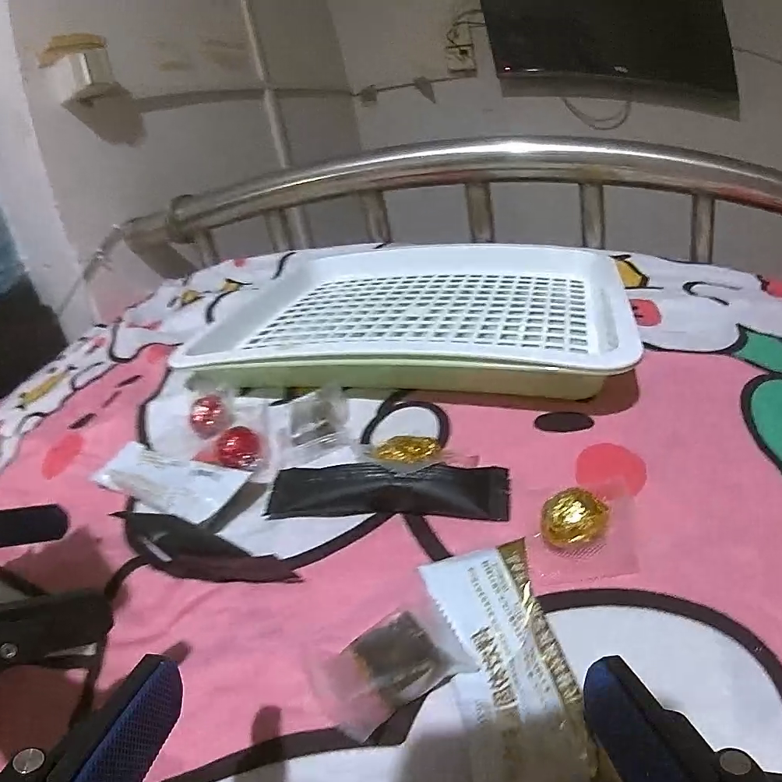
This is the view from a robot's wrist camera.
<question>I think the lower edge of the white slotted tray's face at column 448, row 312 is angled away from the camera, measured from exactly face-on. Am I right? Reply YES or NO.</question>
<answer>NO</answer>
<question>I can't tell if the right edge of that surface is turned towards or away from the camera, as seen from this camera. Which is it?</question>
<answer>Towards</answer>
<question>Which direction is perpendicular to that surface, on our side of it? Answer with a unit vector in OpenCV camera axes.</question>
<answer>x=-0.16, y=-0.86, z=-0.49</answer>
